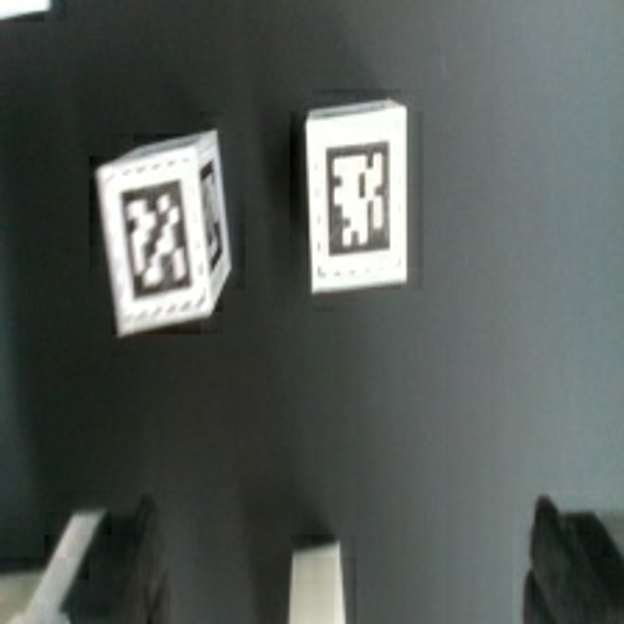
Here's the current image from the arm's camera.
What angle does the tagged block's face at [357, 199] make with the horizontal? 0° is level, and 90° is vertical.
1 degree.
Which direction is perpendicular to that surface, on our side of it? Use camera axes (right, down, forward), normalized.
x=-0.01, y=0.27, z=-0.96
